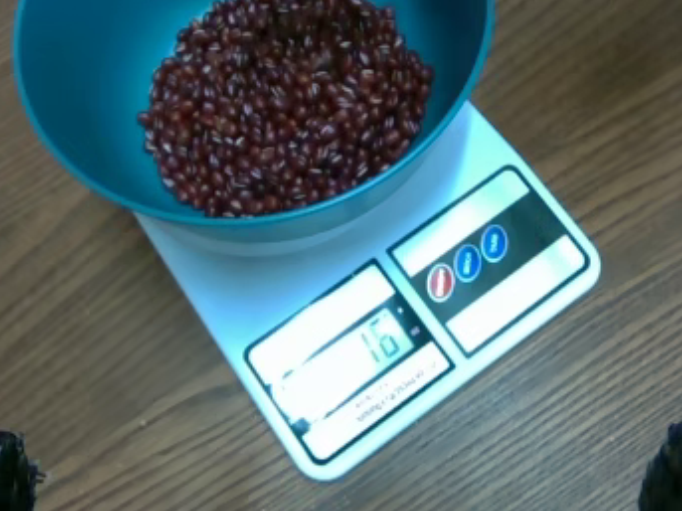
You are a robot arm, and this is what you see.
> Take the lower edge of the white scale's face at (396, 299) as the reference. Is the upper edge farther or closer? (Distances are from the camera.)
Farther.
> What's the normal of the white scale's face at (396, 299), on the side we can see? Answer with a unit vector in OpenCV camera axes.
x=-0.03, y=-0.23, z=-0.97
